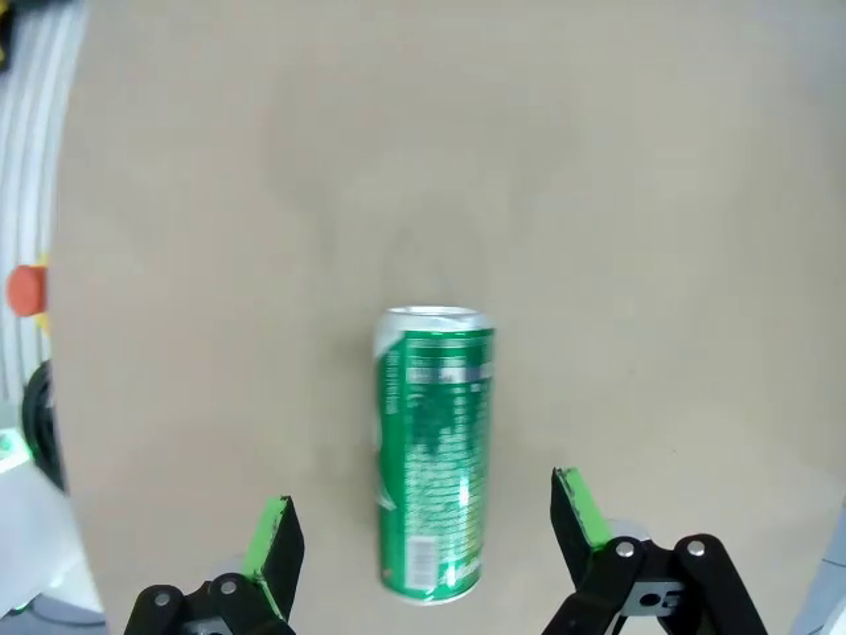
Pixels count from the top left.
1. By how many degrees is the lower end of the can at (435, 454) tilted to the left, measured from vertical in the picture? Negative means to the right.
2
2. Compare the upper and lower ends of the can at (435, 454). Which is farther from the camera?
The lower end.
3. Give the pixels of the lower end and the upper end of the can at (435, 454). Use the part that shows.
(429, 602) and (439, 307)
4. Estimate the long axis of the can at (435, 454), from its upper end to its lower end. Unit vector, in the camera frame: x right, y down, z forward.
x=-0.02, y=0.99, z=0.11
